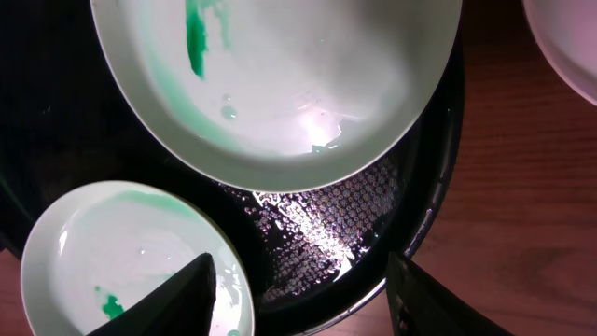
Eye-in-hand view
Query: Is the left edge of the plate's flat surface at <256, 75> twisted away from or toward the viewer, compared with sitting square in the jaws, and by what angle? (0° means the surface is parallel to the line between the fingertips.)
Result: 10° away from the viewer.
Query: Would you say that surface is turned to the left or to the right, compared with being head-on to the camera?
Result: To the left.
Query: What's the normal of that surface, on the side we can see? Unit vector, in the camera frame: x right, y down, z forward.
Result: (-0.18, 0.32, -0.93)
